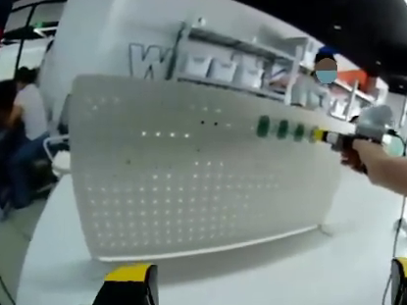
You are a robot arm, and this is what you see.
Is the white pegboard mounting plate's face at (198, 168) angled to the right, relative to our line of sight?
Yes.

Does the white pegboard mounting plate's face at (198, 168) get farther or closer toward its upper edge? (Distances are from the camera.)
Closer.

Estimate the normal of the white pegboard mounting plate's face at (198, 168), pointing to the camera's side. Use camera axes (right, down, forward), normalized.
(0.28, 0.32, -0.91)

